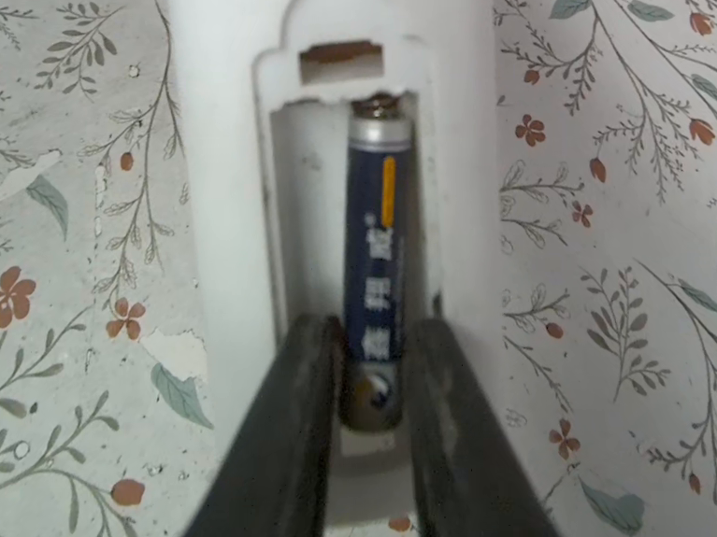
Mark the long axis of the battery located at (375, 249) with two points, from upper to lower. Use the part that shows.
(379, 94) and (370, 431)
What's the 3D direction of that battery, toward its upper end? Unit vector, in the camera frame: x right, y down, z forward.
[0.02, -0.89, -0.45]
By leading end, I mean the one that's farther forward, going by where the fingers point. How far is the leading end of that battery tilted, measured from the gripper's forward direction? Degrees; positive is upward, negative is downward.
68
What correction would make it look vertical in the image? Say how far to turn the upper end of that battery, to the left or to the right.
Turn it left by 2 degrees
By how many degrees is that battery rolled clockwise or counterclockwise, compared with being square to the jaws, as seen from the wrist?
CW by 2 degrees
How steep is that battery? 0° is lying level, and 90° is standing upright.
39 degrees
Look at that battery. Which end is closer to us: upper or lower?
Upper
